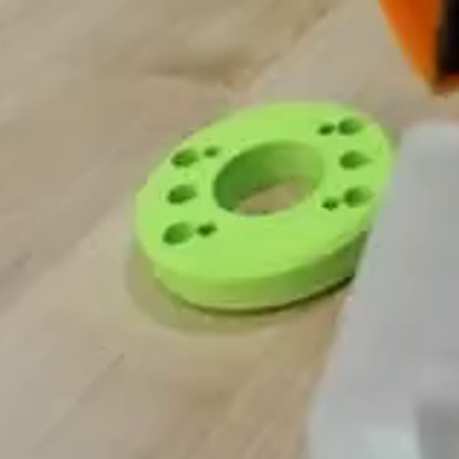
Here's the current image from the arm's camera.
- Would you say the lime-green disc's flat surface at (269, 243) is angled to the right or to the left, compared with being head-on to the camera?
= Left.
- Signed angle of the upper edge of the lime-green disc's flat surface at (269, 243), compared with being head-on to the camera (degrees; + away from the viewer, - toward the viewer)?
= 44
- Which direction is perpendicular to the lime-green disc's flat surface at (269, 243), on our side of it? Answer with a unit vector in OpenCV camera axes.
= (-0.24, -0.69, -0.68)
